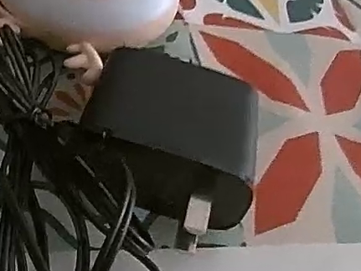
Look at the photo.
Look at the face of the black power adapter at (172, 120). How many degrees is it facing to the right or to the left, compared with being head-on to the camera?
17° to the right

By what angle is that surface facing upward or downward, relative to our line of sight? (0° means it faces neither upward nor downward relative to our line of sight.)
41° upward

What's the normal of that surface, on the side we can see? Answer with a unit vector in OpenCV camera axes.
x=0.24, y=-0.62, z=-0.75

